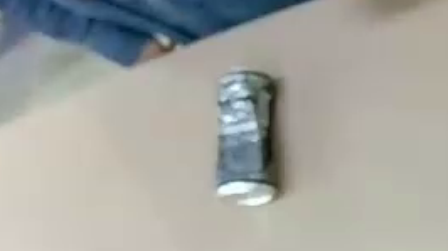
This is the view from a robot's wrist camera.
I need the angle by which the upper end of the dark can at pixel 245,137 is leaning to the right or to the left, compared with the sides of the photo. 1° to the left
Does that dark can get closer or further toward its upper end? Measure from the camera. further
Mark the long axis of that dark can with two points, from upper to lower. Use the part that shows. 244,69 and 246,205
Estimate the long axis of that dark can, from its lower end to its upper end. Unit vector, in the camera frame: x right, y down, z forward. [-0.01, -0.94, 0.33]
